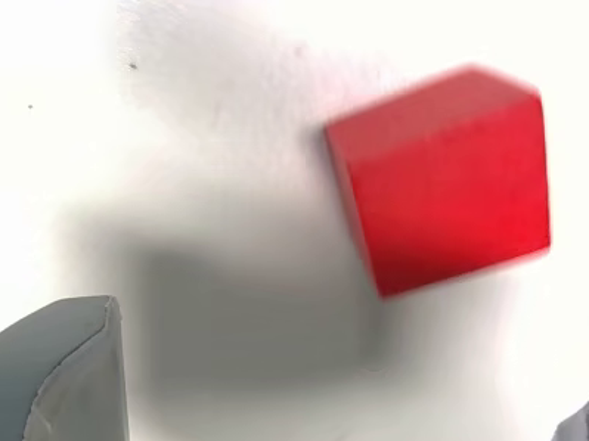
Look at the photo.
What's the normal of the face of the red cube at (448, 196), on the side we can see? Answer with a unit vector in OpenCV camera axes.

(0.08, 0.36, -0.93)

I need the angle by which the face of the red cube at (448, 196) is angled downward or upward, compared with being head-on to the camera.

down by 21 degrees

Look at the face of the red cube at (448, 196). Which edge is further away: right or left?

right

